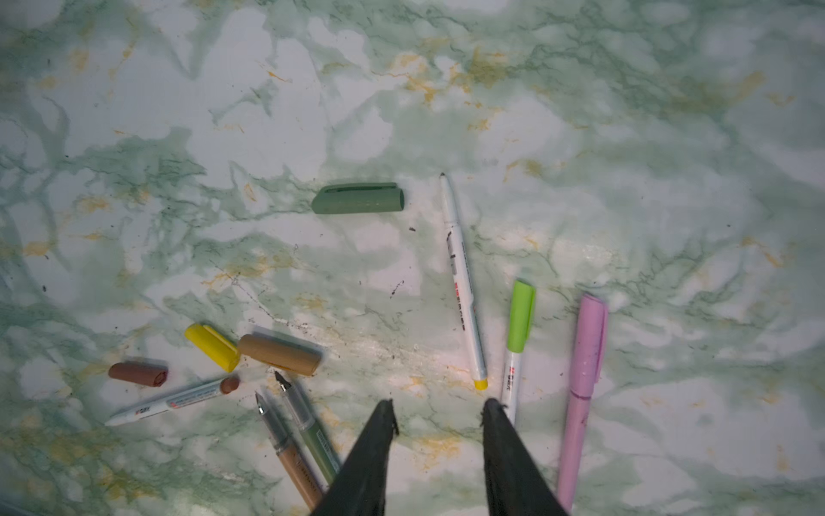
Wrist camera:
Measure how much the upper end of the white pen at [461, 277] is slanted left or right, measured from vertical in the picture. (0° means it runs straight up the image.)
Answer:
Left by 10°
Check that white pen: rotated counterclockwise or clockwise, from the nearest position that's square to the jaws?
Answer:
Counterclockwise
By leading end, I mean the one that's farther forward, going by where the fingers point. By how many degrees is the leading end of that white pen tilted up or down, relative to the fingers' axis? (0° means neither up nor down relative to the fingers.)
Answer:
Up by 66°
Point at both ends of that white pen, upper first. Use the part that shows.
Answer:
[443, 172] and [481, 390]
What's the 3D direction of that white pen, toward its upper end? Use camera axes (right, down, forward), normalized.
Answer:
[-0.19, -0.98, -0.06]
